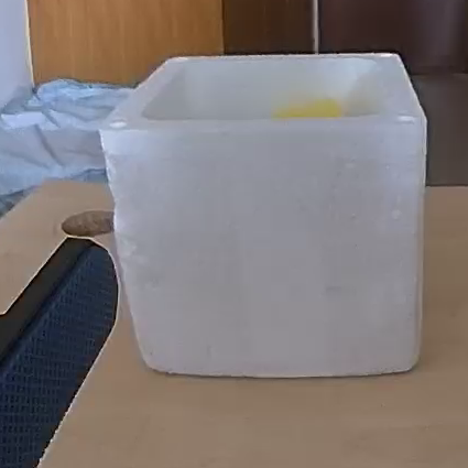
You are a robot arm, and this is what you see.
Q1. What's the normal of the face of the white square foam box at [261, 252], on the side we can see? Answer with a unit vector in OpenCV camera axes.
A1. [-0.13, 0.45, -0.89]

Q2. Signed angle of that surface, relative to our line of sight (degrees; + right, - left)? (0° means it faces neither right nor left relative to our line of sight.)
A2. -6

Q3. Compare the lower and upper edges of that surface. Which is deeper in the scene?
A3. lower

